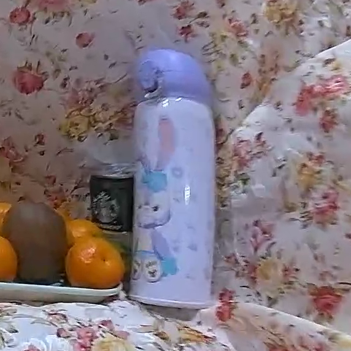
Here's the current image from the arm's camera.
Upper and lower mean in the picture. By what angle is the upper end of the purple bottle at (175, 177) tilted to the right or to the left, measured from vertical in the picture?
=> 1 degree left
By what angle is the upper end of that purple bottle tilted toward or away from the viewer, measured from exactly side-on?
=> 11 degrees away
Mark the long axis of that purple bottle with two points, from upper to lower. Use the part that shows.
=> (167, 48) and (170, 308)
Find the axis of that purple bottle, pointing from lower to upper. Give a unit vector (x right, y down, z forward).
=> [0.02, -0.98, 0.18]
